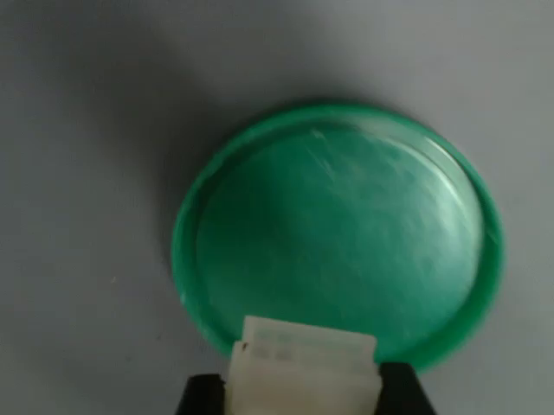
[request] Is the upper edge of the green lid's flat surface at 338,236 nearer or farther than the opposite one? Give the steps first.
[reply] Normal (right, down, forward): (-0.07, 0.43, -0.90)
Result: nearer
